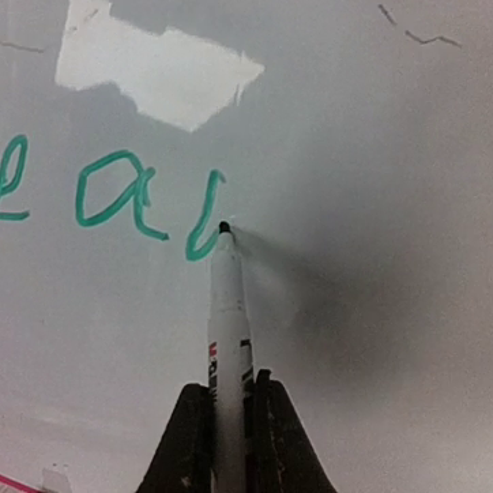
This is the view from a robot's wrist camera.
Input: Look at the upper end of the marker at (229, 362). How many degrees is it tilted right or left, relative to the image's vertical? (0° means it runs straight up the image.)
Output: 1 degree left
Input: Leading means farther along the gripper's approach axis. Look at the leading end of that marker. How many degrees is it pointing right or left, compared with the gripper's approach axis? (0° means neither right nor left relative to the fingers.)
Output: 1 degree left
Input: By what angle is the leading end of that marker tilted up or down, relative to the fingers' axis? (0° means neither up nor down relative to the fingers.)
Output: 7 degrees down
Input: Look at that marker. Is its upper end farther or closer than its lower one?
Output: farther
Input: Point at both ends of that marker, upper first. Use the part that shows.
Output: (227, 232) and (232, 492)
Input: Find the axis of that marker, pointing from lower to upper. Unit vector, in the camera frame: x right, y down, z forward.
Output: [-0.04, -0.49, 0.87]
